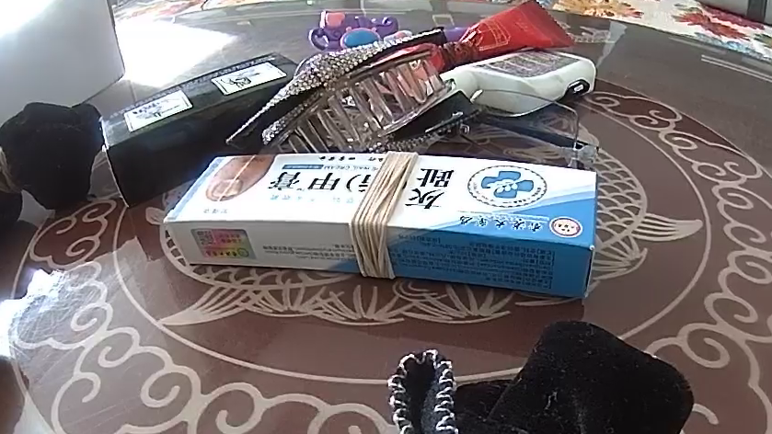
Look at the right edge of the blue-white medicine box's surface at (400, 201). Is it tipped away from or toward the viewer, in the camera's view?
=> Toward the viewer
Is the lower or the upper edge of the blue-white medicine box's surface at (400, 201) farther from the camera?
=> The upper edge
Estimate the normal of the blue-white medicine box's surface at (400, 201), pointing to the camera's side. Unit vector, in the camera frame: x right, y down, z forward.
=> [-0.13, -0.79, -0.60]
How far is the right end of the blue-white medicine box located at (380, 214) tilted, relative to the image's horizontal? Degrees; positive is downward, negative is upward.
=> 4
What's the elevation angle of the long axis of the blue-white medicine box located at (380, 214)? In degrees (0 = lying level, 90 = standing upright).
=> 1 deg
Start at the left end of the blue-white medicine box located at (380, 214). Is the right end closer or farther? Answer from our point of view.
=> Closer
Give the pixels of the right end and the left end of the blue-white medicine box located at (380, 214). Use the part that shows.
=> (596, 240) and (163, 209)
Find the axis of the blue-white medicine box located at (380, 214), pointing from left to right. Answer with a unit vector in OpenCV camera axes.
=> [0.95, 0.08, -0.30]
